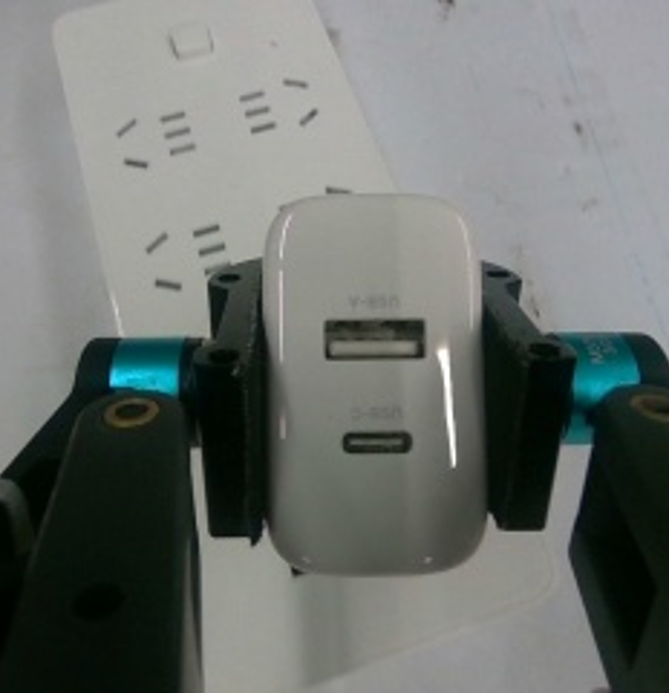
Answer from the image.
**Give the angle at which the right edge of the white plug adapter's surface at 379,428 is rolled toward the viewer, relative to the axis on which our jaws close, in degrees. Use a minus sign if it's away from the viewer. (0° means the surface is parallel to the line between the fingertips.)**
2

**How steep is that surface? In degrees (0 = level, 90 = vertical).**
18 degrees

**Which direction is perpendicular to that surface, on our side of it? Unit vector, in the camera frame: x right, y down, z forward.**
[0.01, -0.06, -1.00]

